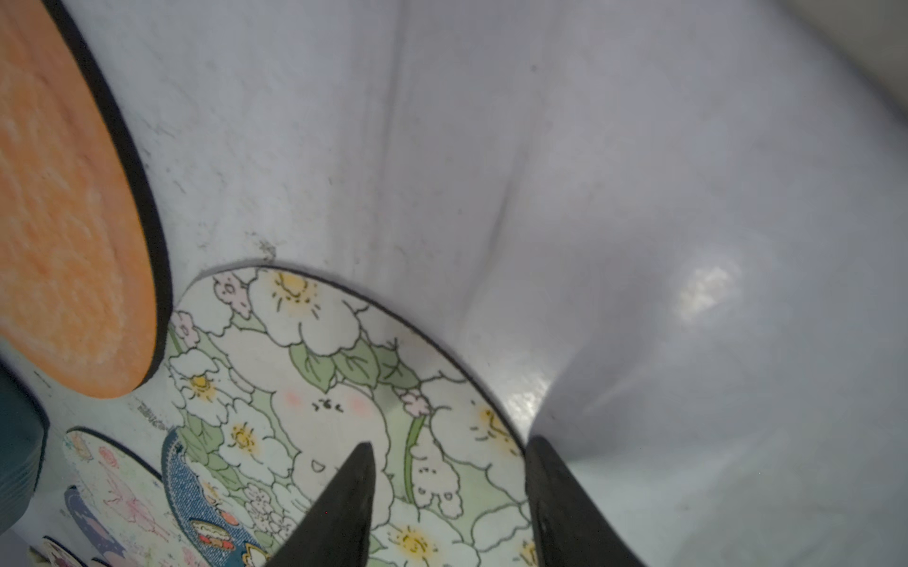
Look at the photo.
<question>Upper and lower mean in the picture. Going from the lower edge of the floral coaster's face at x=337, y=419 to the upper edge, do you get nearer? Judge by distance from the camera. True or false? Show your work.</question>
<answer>Normal (right, down, forward): x=-0.31, y=0.39, z=-0.87
Result: True</answer>
